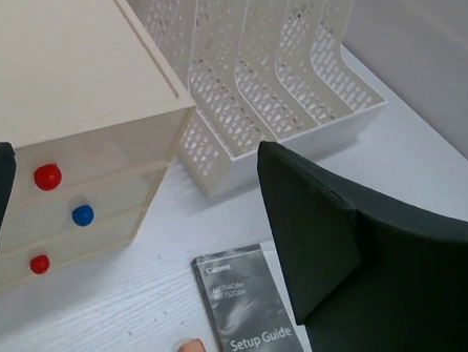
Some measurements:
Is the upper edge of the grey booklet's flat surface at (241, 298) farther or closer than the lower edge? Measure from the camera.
Farther

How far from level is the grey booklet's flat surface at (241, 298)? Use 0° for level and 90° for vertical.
3°

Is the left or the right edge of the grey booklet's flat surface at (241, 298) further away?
Right

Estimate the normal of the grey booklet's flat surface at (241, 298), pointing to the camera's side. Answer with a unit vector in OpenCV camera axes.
[0.33, -0.56, -0.76]

